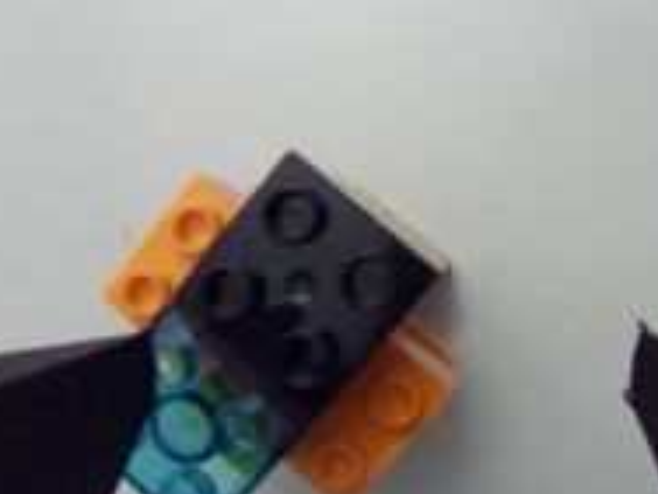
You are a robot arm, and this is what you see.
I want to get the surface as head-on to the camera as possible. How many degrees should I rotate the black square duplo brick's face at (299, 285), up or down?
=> turn it 3 deg up
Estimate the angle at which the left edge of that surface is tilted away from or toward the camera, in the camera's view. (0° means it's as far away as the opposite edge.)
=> 6 deg away
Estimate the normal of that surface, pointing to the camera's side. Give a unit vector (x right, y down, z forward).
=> x=-0.06, y=0.01, z=-1.00
